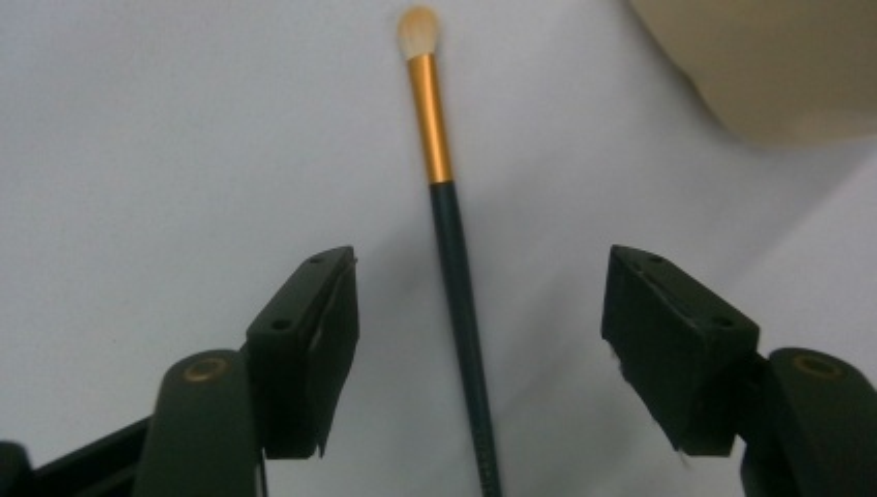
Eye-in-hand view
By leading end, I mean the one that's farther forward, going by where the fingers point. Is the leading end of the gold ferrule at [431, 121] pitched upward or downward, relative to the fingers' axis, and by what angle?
Up by 75 deg.
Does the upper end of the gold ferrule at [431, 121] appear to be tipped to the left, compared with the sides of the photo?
Yes.
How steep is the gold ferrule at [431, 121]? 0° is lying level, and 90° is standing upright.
1 deg.
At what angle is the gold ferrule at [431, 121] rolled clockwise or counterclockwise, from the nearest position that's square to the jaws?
CCW by 10 deg.
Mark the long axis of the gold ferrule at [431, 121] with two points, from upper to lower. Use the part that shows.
[420, 55] and [441, 182]
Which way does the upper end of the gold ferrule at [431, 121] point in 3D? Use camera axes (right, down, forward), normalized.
[-0.16, -0.99, -0.04]
